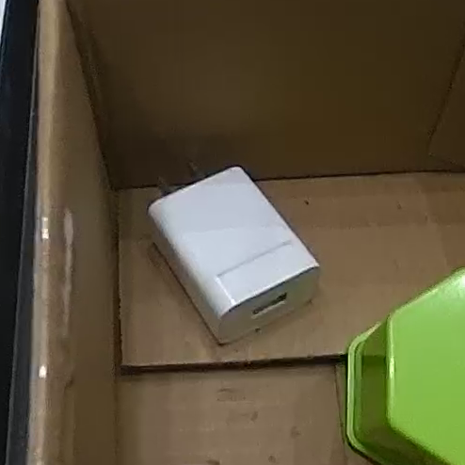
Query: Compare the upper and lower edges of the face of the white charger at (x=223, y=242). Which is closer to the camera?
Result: The lower edge
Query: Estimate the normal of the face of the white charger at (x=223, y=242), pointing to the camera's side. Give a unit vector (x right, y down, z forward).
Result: x=-0.03, y=-0.55, z=-0.83
